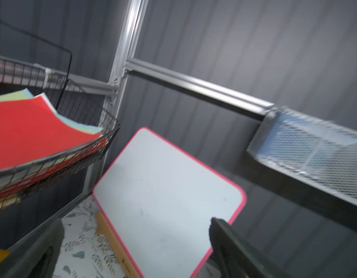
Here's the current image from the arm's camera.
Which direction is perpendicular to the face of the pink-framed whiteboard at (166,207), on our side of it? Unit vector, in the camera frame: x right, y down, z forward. x=-0.26, y=-0.44, z=-0.86
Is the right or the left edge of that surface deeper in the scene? Left.
